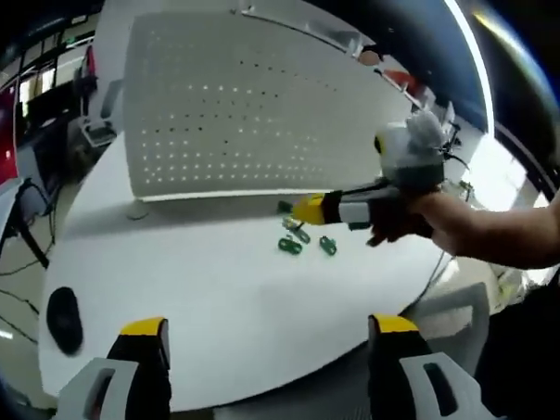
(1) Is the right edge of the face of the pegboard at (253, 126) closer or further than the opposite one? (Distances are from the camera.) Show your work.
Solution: Normal (right, down, forward): (0.39, 0.64, -0.66)
Result: further
